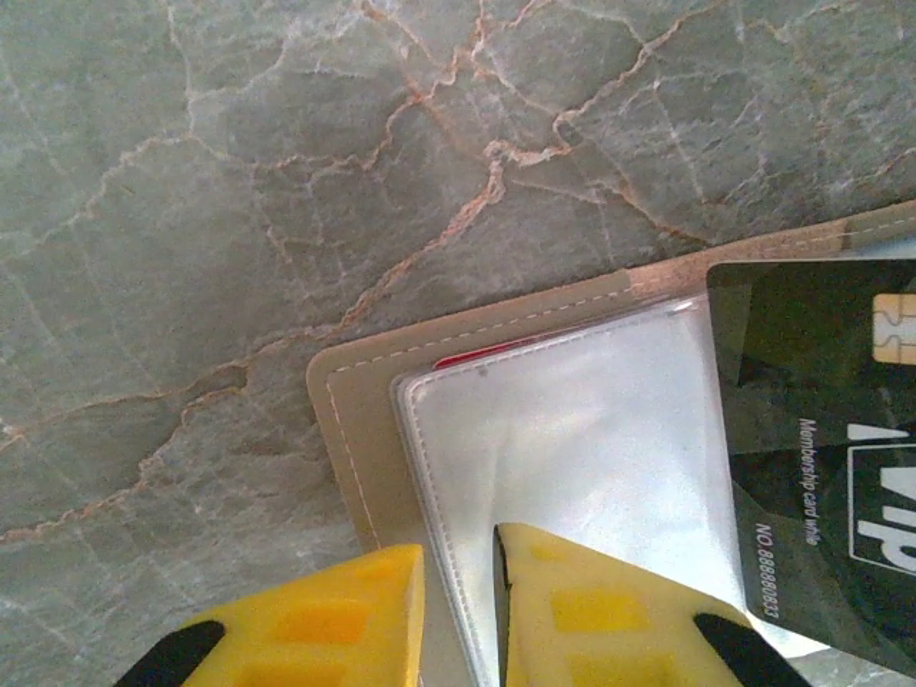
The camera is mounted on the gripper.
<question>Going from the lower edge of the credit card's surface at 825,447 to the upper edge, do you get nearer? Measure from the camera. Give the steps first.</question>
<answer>Normal (right, down, forward): x=-0.77, y=0.36, z=-0.53
Result: Yes</answer>
